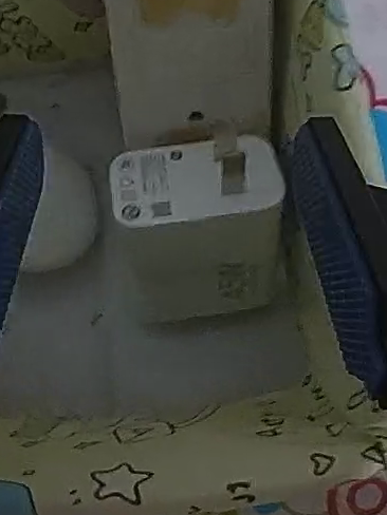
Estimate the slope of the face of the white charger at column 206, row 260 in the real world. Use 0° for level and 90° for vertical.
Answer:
59°
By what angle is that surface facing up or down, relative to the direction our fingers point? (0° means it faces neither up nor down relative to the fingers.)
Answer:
12° down
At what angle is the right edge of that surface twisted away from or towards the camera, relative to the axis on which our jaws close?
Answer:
6° away
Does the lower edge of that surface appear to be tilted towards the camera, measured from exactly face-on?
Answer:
no
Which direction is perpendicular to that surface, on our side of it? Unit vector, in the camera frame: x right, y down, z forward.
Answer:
x=0.14, y=0.78, z=-0.61
